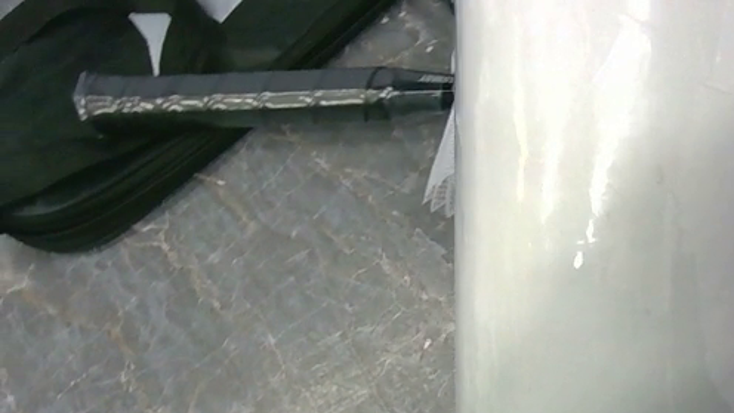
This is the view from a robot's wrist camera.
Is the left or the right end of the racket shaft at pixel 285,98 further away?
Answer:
left
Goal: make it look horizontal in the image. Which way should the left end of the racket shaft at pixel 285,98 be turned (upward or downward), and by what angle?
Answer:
turn it up by 3°
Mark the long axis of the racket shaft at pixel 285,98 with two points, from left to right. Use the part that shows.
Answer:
76,108 and 453,89
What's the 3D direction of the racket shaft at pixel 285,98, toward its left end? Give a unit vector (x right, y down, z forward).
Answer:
[-0.93, 0.09, 0.36]
